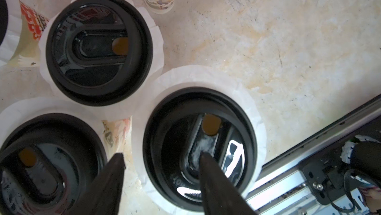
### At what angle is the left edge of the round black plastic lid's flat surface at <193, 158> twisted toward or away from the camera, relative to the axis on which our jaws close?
2 degrees away from the camera

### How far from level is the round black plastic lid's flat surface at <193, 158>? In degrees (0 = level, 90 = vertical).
2 degrees

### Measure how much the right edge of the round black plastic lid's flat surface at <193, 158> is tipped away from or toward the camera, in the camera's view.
9 degrees away from the camera

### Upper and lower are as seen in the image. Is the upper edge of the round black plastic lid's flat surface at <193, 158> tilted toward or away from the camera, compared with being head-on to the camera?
toward the camera

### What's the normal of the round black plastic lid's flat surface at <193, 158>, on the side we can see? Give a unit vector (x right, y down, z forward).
[0.14, 0.10, -0.98]

